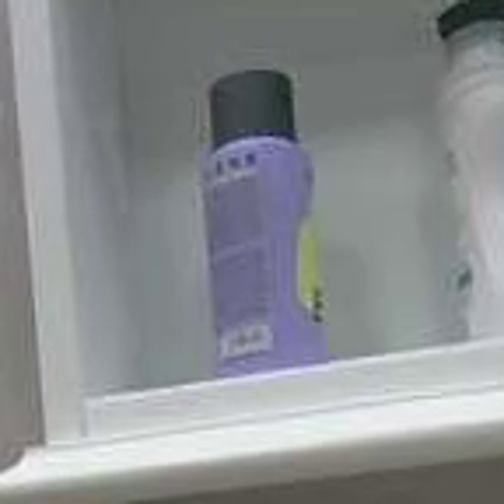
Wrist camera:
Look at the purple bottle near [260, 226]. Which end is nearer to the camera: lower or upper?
the lower end
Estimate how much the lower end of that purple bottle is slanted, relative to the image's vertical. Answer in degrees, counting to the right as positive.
4
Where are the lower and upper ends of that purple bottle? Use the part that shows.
[271, 371] and [248, 71]
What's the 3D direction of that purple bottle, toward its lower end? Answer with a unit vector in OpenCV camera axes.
x=0.09, y=0.94, z=-0.34
